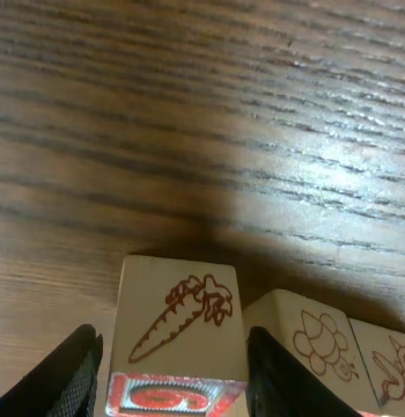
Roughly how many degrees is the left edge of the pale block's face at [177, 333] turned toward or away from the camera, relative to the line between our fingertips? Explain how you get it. Normal (right, down, forward): [0.23, -0.65, -0.72]
Line between the fingertips: [1.00, 0.01, 0.08]
Result: toward by 10°
